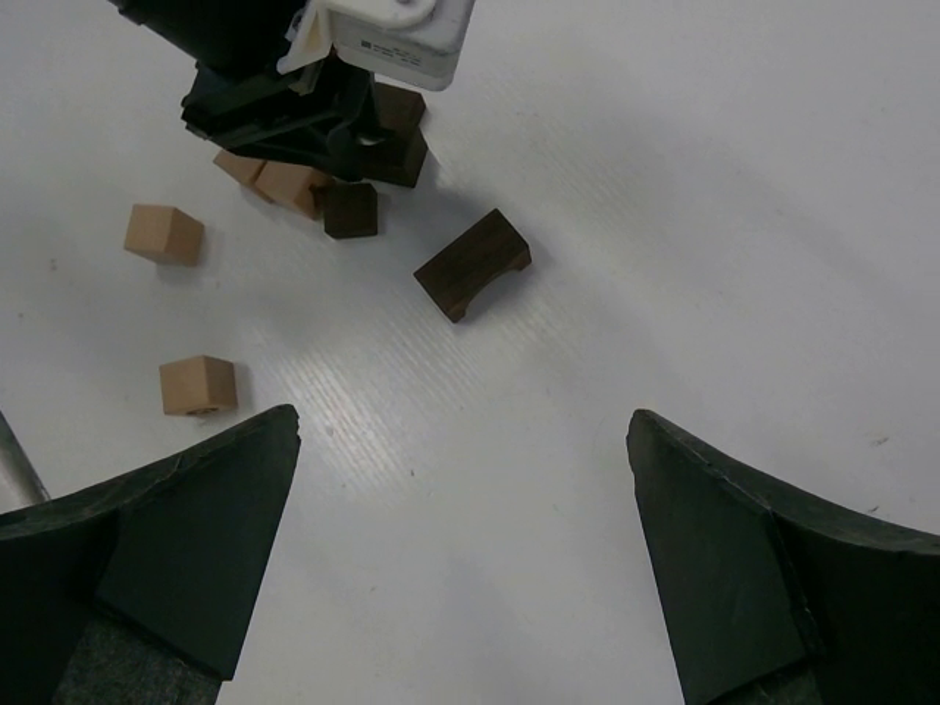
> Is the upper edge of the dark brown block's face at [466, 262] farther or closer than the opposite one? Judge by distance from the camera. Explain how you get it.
Normal (right, down, forward): x=-0.17, y=-0.17, z=-0.97
Result: farther
